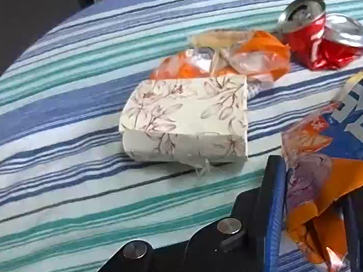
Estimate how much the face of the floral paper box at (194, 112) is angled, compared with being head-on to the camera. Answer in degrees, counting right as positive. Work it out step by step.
Normal (right, down, forward): (-0.07, -0.62, -0.78)
Result: -2

